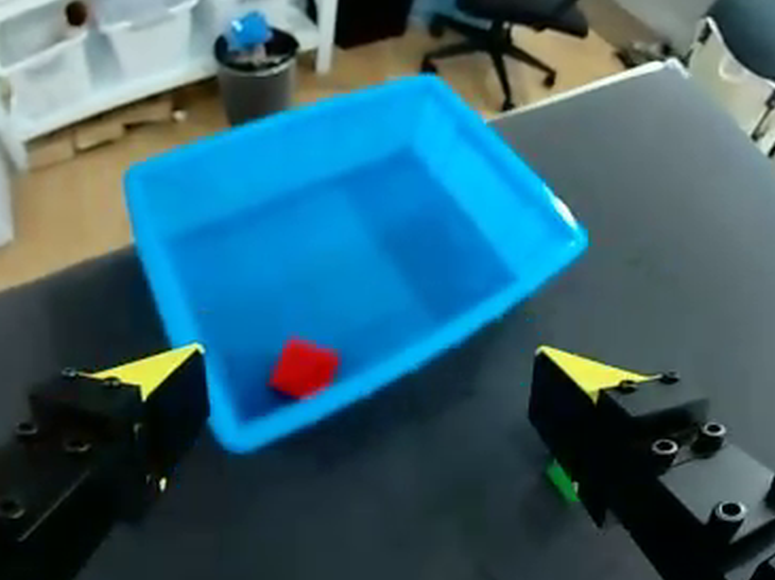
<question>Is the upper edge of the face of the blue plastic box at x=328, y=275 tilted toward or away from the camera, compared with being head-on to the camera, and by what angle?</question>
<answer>Away by 26 degrees.</answer>
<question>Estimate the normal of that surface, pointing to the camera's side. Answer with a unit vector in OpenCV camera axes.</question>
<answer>(0.19, -0.41, -0.89)</answer>
